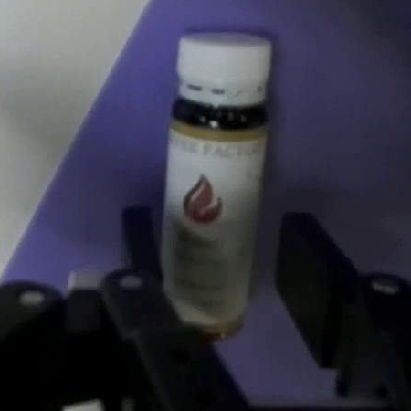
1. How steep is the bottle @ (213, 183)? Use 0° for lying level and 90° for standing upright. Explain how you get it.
Ends: lower (202, 334); upper (224, 33)
Axis, upper to lower (right, down, forward): [-0.07, 0.95, 0.32]
Up: [0.22, 0.41, -0.88]
Result: 5 degrees
